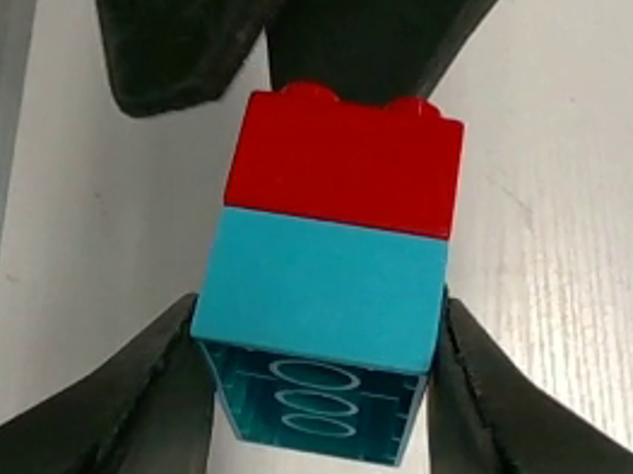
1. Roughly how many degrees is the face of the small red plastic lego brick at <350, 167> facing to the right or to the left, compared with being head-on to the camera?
Right by 3°
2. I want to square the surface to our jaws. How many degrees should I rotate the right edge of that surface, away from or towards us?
Turn it towards us by 3°
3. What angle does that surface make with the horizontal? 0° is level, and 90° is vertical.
3°
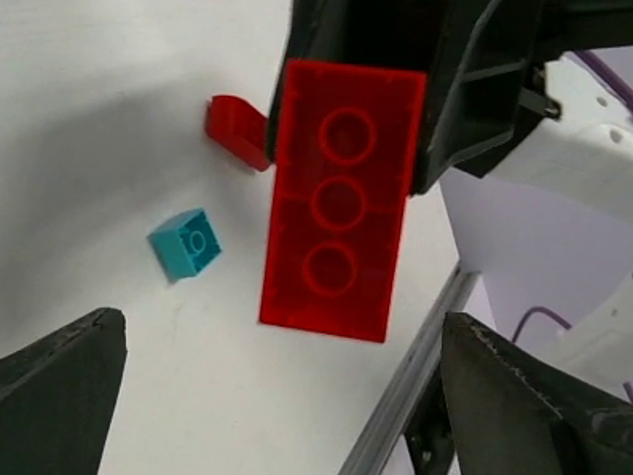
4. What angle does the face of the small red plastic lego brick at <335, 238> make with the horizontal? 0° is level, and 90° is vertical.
70°
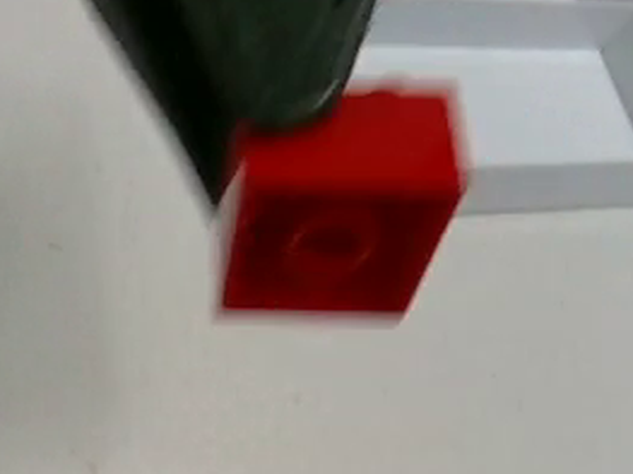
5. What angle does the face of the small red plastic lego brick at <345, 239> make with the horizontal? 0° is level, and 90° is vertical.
73°
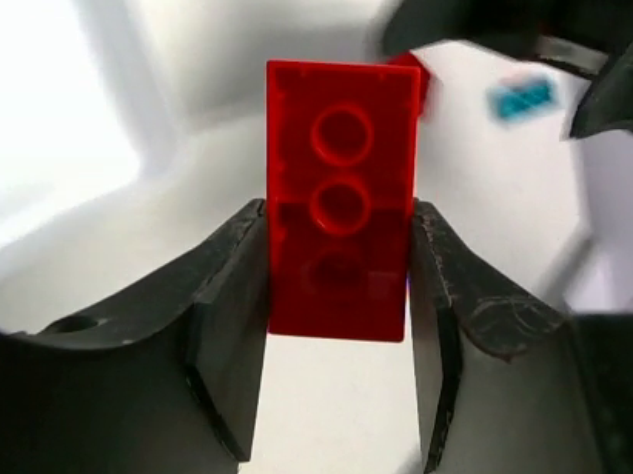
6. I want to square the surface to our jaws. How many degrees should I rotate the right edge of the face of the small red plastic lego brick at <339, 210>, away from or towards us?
Turn it towards us by 3°
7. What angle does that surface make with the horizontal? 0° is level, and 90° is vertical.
51°
